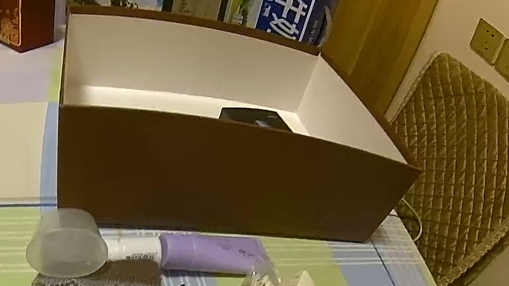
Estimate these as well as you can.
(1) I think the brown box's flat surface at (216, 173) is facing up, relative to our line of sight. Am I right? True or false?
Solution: false
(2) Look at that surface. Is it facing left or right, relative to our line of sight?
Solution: right
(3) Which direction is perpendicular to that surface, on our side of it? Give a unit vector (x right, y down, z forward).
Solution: (0.29, 0.61, -0.74)
